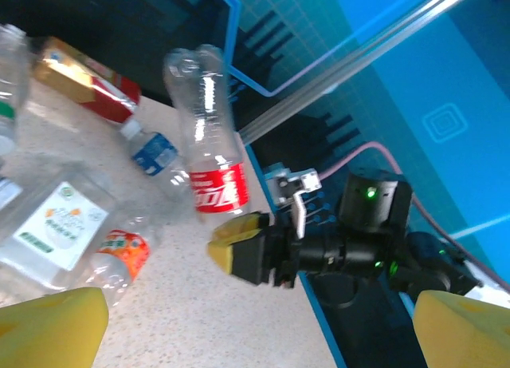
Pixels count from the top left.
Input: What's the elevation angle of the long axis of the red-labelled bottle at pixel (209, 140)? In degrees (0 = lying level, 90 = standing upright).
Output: 23°
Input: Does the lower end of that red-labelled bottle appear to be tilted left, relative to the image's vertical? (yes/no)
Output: no
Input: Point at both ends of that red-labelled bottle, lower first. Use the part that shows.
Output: (227, 224) and (189, 47)
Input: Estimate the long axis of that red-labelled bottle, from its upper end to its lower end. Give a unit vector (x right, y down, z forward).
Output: (0.18, 0.96, 0.21)
